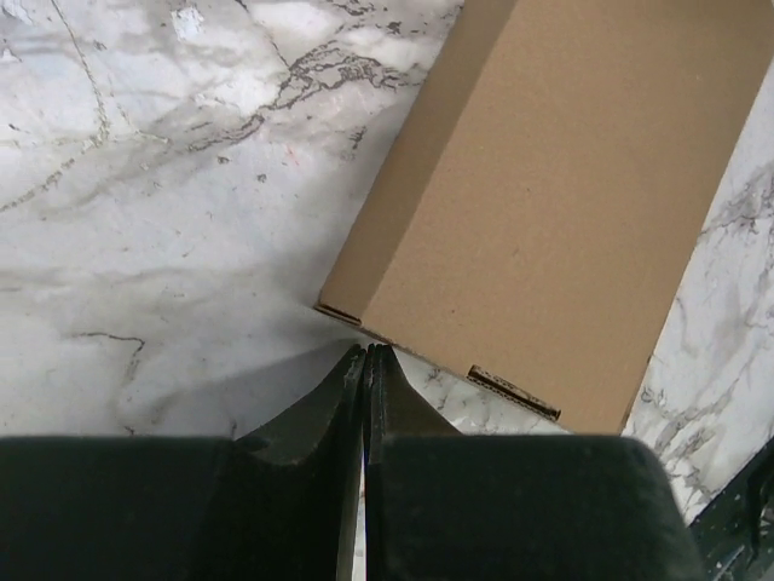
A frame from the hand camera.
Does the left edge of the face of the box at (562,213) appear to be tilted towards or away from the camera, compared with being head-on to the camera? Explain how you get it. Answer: Normal (right, down, forward): (0.42, 0.08, -0.90)
Result: towards the camera
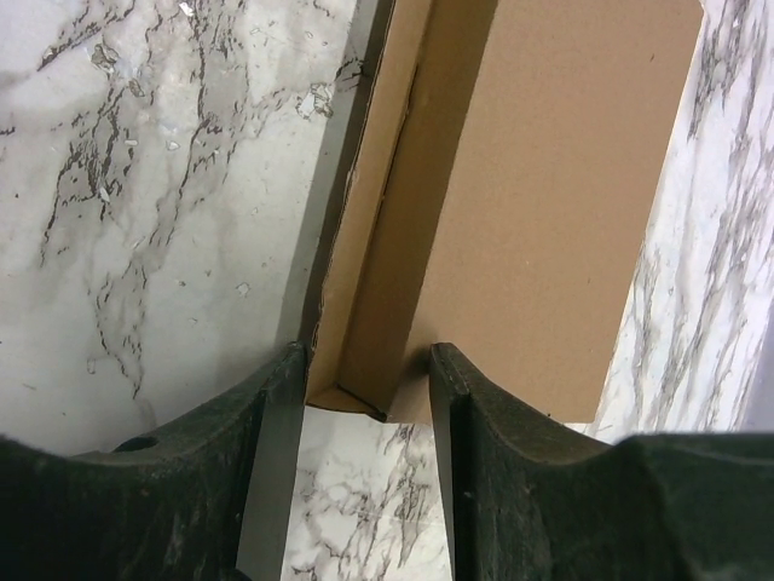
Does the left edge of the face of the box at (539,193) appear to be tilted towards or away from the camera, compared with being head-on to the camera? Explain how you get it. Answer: Normal (right, down, forward): (0.59, 0.18, -0.79)
Result: towards the camera
